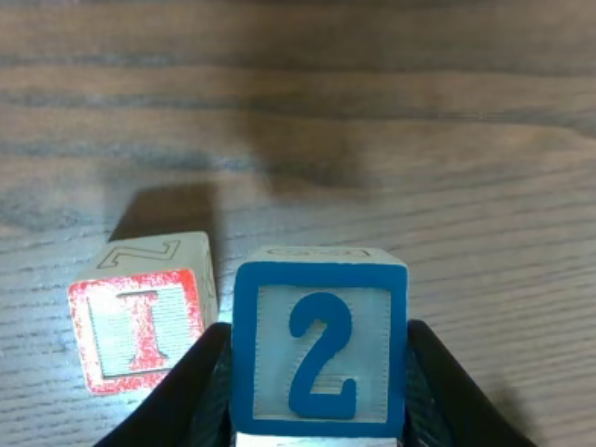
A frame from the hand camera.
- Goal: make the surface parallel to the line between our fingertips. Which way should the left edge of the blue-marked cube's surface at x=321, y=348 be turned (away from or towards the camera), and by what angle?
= turn it 1° away from the camera
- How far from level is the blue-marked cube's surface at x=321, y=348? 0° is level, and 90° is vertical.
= 15°
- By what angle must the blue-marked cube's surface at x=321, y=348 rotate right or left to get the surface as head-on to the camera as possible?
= turn it 3° left
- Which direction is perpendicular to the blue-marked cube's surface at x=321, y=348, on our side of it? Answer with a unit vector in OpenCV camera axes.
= [0.00, 0.03, -1.00]
